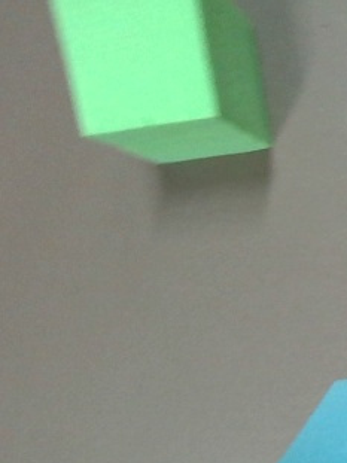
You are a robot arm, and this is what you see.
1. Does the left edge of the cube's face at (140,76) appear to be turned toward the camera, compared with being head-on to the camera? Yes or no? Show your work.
Normal (right, down, forward): x=-0.51, y=-0.03, z=-0.86
Result: no
